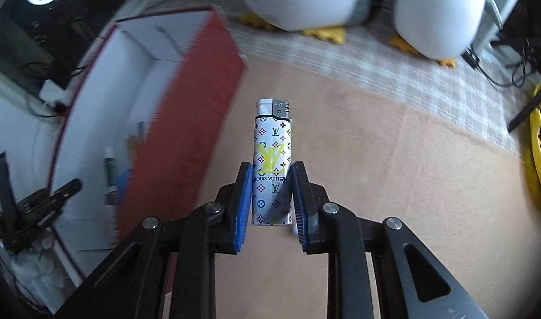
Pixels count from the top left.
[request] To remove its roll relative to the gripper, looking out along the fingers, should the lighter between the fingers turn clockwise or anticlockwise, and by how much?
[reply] turn it anticlockwise by 3 deg
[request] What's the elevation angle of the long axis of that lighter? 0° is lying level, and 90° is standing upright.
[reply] 4 deg
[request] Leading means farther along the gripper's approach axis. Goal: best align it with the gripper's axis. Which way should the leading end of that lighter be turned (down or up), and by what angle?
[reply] turn it down by 56 deg
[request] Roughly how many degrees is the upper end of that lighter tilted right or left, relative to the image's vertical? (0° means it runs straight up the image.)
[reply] right by 2 deg
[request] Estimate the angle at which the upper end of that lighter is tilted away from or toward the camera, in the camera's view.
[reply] away from the camera by 6 deg
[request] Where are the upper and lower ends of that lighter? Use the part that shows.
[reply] (x=274, y=98) and (x=269, y=225)
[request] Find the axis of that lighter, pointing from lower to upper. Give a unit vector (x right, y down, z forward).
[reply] (0.04, -0.99, 0.11)
